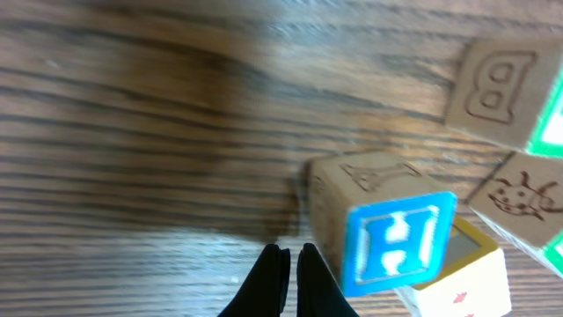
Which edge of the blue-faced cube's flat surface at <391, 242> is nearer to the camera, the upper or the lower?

Upper.

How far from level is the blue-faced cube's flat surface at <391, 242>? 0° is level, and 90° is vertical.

5 deg.

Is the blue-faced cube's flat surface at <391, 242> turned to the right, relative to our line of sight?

Yes.

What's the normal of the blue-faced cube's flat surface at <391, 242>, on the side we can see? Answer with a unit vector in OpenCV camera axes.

x=0.12, y=0.32, z=-0.94

